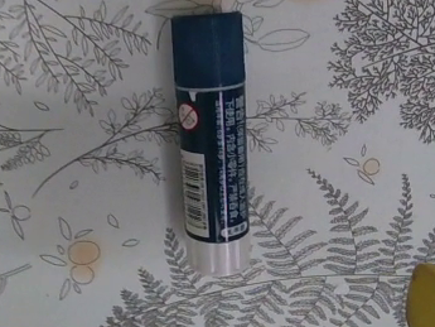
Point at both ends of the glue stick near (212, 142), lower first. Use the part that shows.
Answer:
(221, 274) and (204, 14)
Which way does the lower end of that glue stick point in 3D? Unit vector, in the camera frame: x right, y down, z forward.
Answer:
[0.05, 0.94, 0.33]
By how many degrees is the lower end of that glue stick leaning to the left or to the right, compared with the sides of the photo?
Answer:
4° to the right.
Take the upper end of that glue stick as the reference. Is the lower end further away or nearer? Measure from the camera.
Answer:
Further away.
